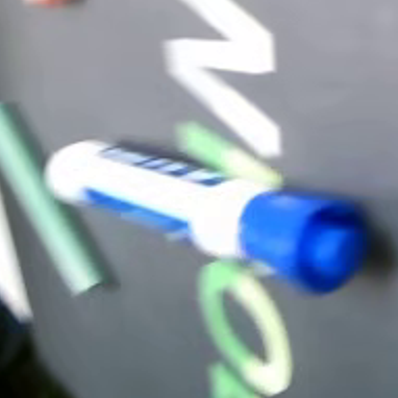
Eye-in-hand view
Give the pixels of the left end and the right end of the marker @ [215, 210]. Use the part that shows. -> [50, 157] and [362, 258]
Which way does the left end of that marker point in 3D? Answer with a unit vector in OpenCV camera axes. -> [-0.49, -0.17, 0.85]
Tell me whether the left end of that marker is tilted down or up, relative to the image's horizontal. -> up
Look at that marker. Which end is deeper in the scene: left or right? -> left
